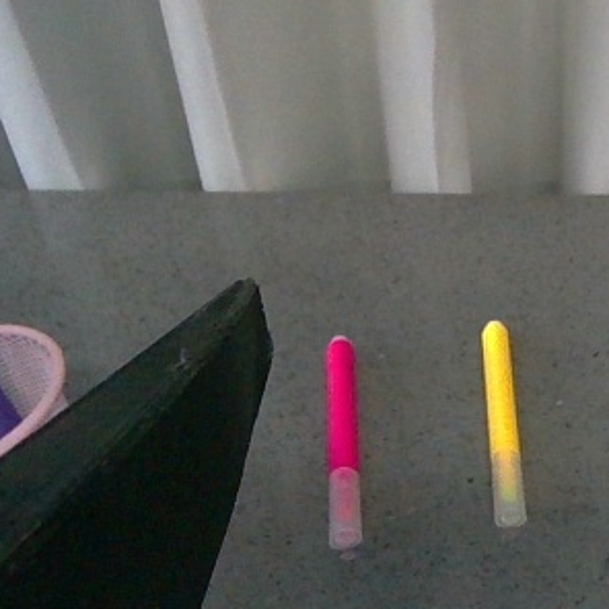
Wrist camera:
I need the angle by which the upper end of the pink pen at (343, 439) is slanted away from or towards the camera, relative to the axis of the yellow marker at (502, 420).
1 deg away

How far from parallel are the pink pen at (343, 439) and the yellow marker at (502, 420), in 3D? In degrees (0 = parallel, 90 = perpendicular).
6 deg

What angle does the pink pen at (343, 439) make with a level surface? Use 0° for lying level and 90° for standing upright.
5 deg

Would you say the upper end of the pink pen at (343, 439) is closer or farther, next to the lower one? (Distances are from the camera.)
farther

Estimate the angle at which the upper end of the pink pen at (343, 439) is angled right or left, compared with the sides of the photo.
1 deg left

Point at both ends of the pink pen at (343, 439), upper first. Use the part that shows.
(341, 336) and (345, 550)

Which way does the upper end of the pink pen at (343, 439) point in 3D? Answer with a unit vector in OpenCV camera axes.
[0.01, -0.69, 0.72]

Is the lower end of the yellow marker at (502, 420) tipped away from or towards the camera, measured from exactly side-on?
towards

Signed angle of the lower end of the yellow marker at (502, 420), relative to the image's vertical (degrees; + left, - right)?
-5

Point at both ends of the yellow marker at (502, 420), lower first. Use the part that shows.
(511, 526) and (493, 321)

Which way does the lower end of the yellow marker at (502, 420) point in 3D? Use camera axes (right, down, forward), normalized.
[-0.11, 0.71, -0.70]

